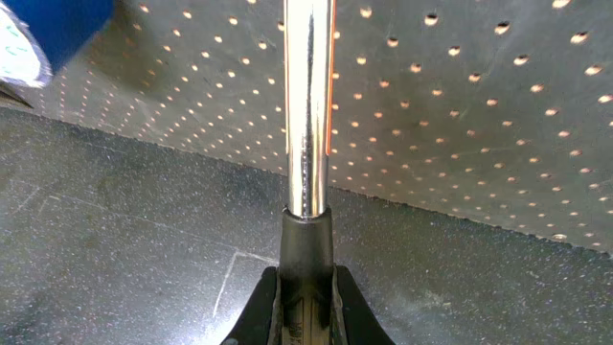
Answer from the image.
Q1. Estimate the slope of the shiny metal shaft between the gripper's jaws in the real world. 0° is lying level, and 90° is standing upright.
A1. 44°.

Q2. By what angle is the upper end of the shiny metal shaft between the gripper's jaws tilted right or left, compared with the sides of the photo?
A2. 0°.

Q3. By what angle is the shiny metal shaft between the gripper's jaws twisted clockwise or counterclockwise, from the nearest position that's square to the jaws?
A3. 1° counterclockwise.

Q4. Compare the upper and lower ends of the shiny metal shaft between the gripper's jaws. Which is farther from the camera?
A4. The lower end.

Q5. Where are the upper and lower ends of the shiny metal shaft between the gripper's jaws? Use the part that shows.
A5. column 308, row 0 and column 307, row 218

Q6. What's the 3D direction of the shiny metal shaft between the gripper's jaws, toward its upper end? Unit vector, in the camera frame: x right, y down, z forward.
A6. (0.00, -0.91, -0.43)

